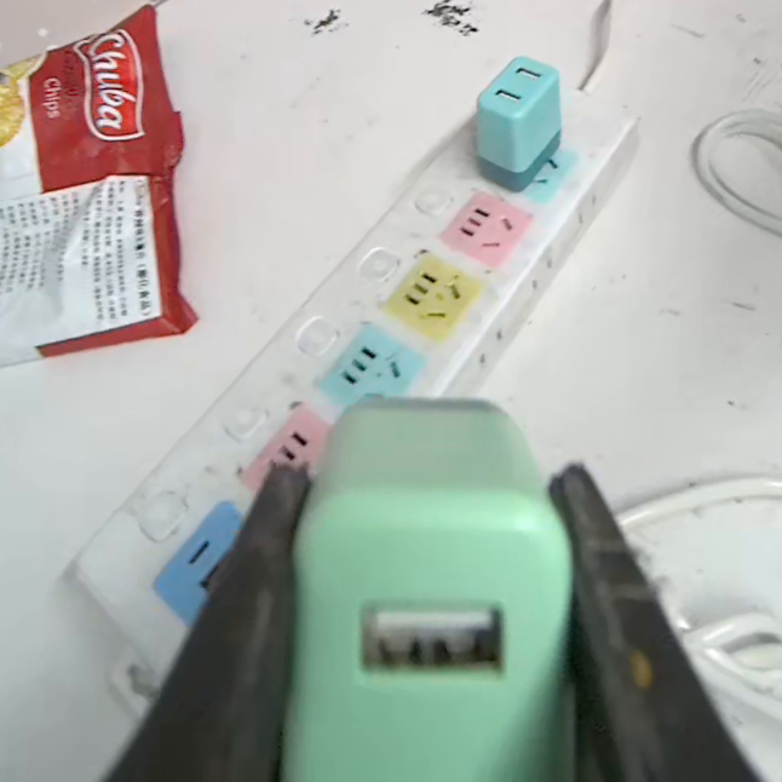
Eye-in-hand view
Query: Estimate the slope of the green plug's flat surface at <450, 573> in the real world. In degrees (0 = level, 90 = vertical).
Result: 50°
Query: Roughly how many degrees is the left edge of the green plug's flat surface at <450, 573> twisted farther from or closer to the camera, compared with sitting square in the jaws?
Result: 1° closer
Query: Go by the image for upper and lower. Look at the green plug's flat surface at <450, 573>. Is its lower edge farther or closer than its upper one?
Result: farther
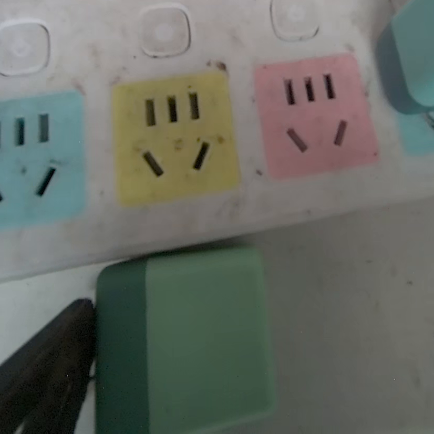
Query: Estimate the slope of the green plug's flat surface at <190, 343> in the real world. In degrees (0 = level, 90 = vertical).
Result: 7°
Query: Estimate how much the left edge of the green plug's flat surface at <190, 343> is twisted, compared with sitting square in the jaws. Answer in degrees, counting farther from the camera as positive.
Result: -10
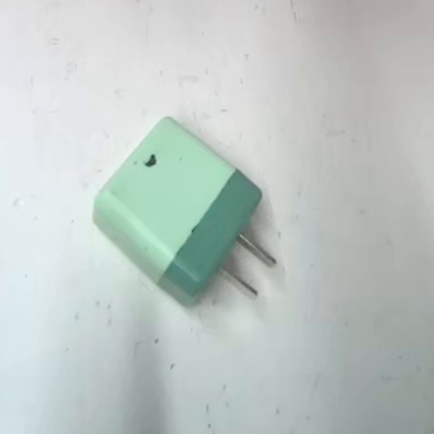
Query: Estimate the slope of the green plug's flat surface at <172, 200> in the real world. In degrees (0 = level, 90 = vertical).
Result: 9°
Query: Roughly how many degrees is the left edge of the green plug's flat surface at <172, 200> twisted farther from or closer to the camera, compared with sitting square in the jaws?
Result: 7° closer
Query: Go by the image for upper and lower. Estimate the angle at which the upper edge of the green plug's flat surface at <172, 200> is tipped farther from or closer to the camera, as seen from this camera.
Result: 23° farther
